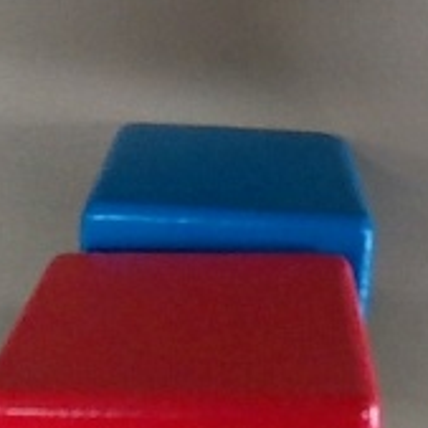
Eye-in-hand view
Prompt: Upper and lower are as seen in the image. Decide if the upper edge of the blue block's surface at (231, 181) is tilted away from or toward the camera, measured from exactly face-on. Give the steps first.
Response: Normal (right, down, forward): [0.04, -0.92, -0.40]
Result: Away.

